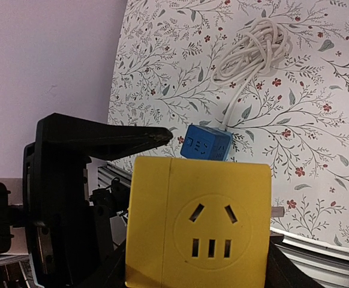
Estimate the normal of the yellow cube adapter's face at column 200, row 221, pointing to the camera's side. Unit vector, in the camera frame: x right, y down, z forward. (-0.06, -0.27, -0.96)
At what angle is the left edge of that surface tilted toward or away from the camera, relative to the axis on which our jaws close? toward by 2°
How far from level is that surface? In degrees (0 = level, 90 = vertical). 42°
